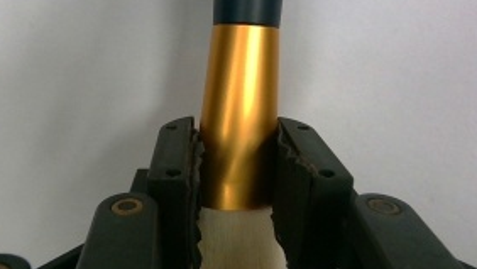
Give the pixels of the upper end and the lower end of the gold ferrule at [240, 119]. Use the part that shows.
[244, 24] and [236, 210]

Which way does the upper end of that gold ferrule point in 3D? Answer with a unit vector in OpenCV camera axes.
x=0.05, y=-1.00, z=-0.06

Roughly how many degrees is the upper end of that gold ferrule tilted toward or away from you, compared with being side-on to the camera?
toward by 1 degree

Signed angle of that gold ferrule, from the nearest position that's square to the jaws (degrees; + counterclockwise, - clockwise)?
-2

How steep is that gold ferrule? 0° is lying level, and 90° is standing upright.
10 degrees

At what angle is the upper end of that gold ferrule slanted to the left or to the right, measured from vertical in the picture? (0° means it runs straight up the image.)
right by 3 degrees

